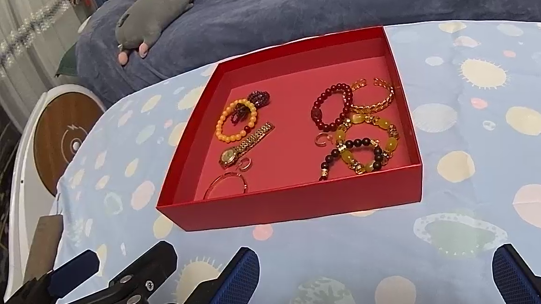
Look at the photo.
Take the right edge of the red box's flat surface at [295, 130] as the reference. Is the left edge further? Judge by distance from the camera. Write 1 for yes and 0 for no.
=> 1
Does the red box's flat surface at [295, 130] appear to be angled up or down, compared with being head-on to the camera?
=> up
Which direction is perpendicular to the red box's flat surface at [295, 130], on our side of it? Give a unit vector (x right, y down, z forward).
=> (-0.39, -0.64, -0.66)
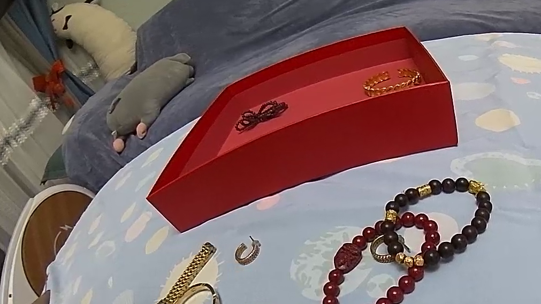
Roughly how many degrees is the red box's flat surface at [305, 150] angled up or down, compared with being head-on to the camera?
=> 33° down
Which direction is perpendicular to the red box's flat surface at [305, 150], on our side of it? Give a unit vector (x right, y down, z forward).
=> (-0.15, 0.54, -0.83)
